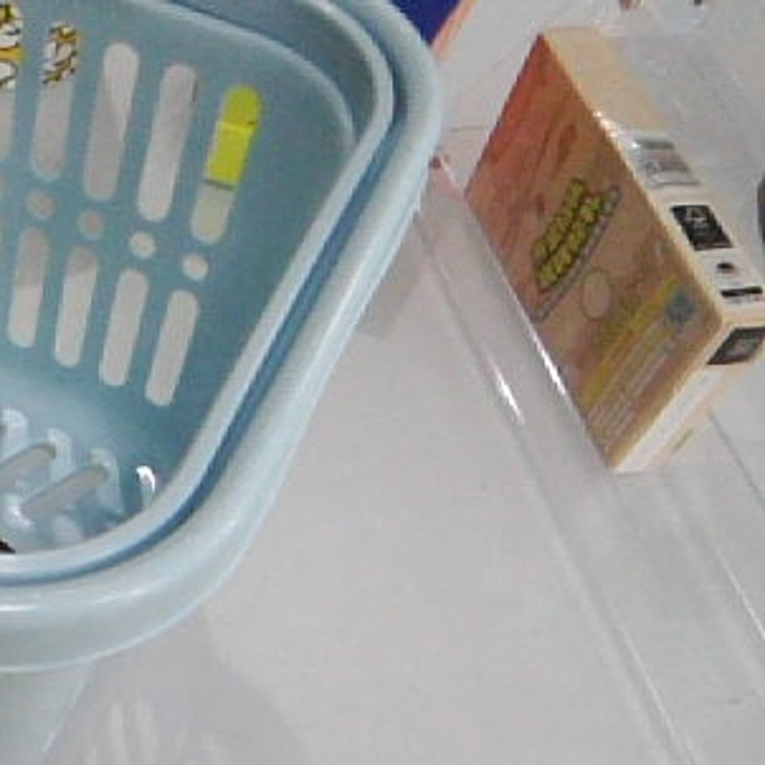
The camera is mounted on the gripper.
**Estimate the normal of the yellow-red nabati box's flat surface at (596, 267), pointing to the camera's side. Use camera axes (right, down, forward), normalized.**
x=-0.90, y=0.07, z=-0.43

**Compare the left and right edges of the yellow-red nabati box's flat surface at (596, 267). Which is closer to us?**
right

